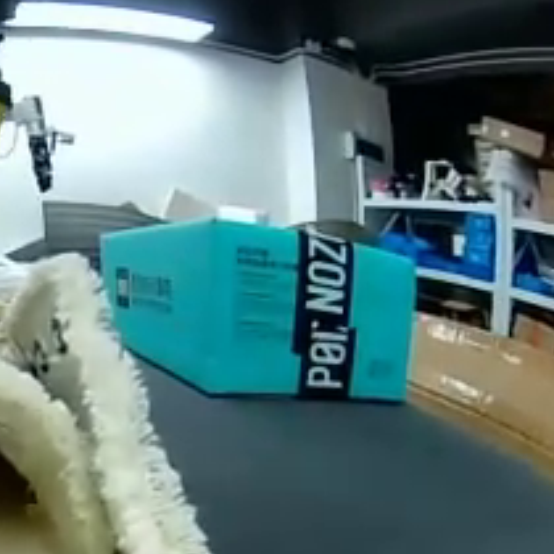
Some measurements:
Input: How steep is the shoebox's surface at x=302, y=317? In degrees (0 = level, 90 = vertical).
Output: 89°
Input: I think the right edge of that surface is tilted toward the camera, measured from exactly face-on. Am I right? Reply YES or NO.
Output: NO
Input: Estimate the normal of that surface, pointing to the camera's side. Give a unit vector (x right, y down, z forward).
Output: (0.53, 0.06, -0.84)
